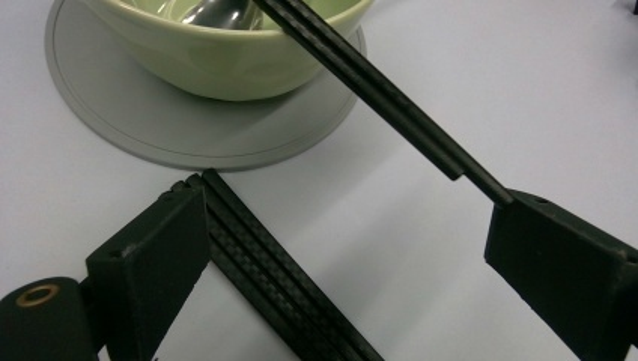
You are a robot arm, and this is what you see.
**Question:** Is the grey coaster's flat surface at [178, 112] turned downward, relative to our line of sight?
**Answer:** no

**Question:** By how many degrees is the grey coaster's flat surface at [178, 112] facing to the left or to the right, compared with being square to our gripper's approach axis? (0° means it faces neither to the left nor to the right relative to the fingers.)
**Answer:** to the right by 14°

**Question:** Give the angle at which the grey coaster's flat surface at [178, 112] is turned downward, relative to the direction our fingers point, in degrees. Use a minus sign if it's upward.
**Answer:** -41

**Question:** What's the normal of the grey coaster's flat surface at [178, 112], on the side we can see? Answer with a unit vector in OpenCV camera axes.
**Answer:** (0.19, -0.38, -0.91)

